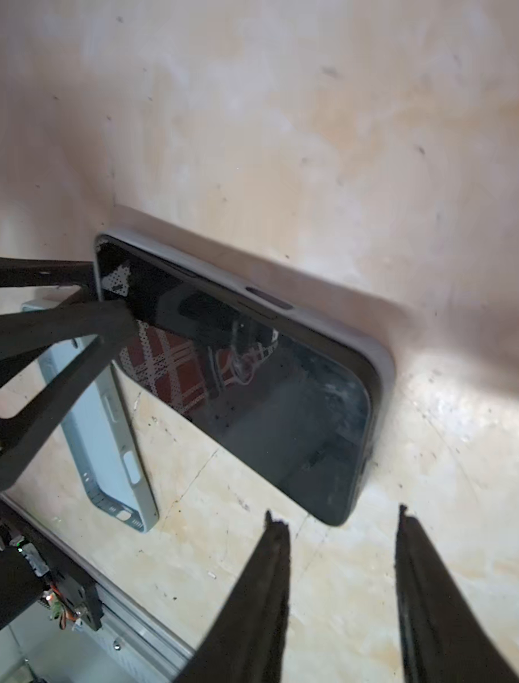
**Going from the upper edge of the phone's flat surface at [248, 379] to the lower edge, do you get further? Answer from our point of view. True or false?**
true

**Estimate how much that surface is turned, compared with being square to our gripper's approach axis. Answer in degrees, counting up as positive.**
3

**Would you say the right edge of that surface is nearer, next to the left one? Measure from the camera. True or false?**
true

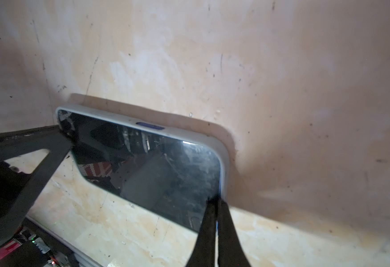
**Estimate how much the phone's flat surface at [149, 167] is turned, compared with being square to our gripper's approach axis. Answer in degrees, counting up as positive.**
2

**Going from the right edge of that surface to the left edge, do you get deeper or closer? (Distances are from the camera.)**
deeper

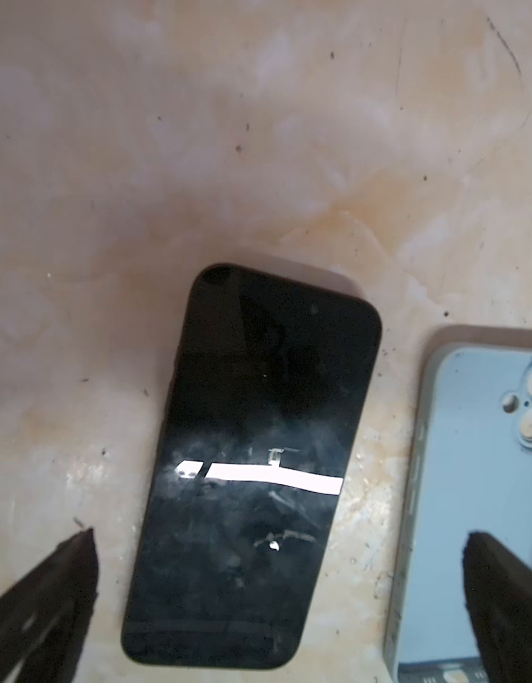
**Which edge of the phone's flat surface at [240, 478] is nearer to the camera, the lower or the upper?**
upper

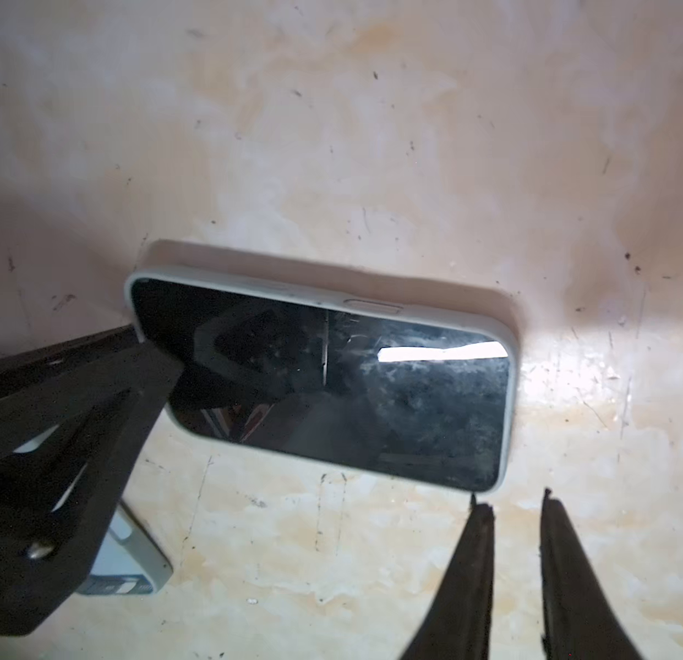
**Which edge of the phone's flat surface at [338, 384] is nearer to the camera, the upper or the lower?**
upper

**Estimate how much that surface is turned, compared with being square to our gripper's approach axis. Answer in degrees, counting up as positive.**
3

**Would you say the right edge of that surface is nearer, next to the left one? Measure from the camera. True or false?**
true

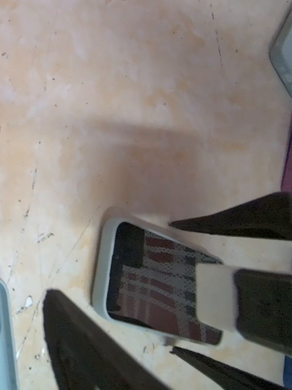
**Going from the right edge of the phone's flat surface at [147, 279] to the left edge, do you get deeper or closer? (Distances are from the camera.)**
closer

